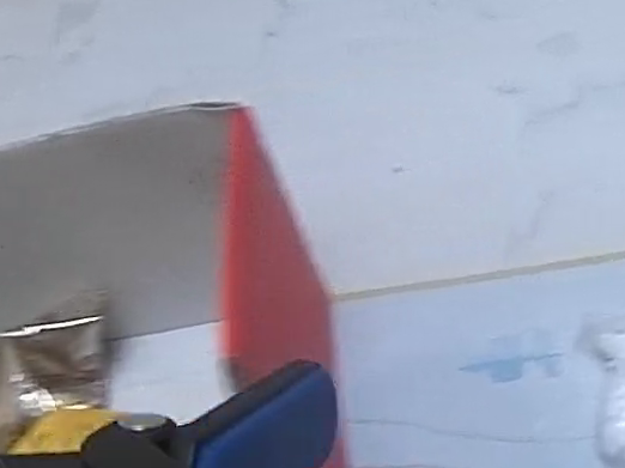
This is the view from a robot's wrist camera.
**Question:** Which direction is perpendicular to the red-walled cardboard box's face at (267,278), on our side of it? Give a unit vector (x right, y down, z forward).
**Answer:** (0.96, -0.18, -0.21)

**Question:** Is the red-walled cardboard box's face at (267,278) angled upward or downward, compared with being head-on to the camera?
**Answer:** Up.

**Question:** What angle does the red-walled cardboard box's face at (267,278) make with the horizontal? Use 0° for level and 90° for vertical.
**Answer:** 89 degrees.

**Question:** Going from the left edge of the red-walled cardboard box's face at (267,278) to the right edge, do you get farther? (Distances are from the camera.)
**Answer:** Yes.

